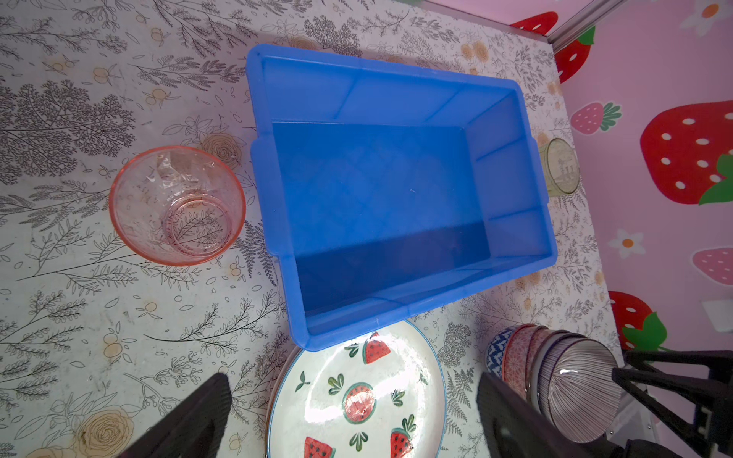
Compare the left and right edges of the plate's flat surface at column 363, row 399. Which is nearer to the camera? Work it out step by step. Normal (right, down, forward): [0.42, -0.14, -0.90]
Result: the left edge
